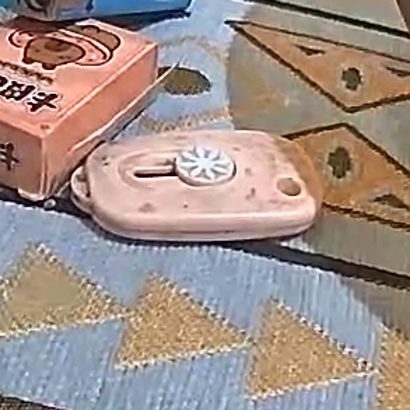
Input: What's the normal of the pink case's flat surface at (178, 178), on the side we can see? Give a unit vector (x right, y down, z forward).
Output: (0.09, -0.73, -0.67)
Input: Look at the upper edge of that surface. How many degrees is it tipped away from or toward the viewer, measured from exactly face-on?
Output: 49 degrees away
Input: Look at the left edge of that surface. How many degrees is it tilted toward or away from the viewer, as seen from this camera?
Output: 6 degrees toward
